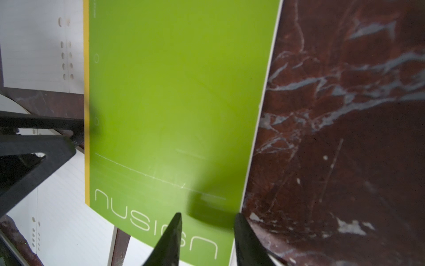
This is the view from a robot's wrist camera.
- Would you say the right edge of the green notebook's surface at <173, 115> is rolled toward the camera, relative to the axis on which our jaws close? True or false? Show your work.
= Normal (right, down, forward): (-0.29, 0.12, -0.95)
Line between the fingertips: (1.00, 0.01, 0.02)
Result: True.
